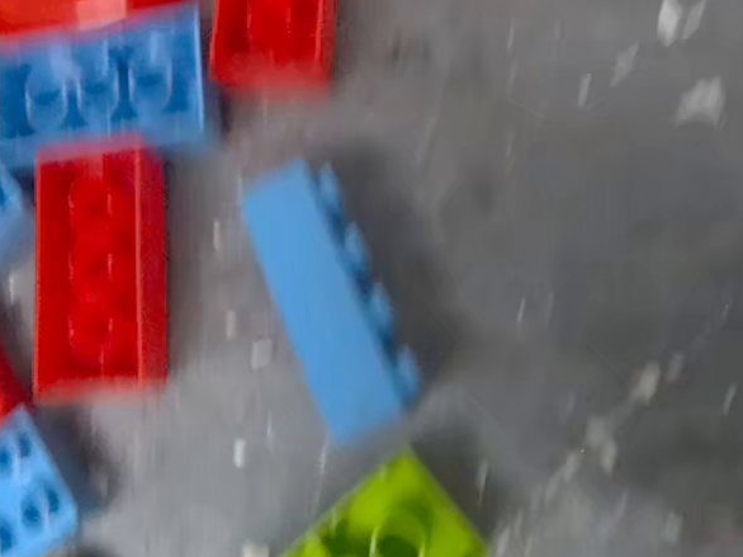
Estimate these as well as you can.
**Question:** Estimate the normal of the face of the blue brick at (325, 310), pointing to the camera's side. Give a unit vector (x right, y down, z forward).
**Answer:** (-0.11, -0.14, -0.98)

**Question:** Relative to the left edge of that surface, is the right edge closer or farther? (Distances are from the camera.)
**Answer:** Closer.

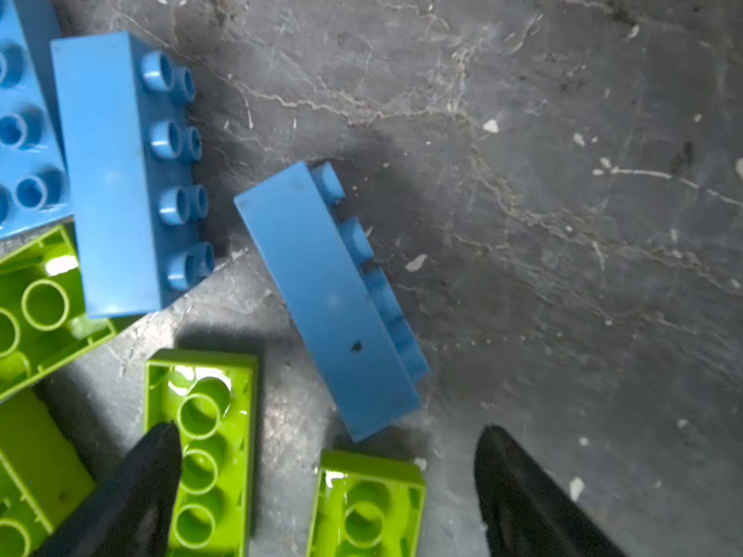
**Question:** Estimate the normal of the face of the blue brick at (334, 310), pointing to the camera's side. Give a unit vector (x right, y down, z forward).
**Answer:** (0.03, 0.23, -0.97)

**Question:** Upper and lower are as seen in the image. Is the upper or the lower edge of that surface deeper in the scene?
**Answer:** Lower.

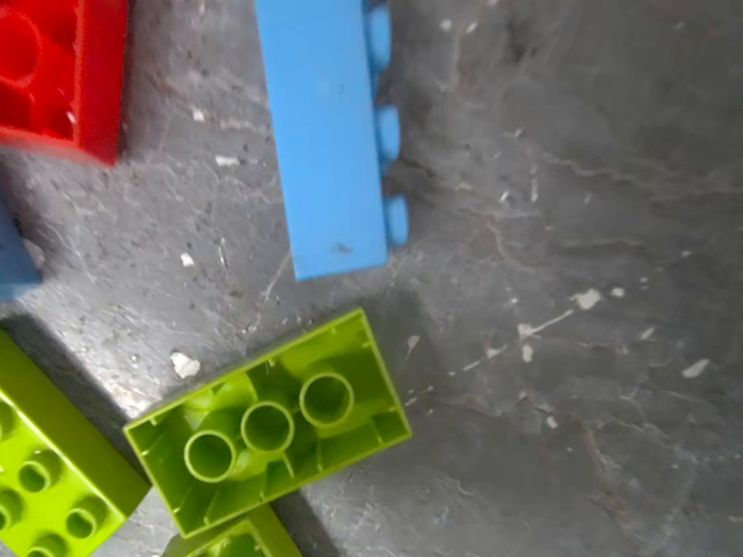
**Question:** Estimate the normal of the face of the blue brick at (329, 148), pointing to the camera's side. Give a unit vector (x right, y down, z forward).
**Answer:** (0.13, 0.00, -0.99)

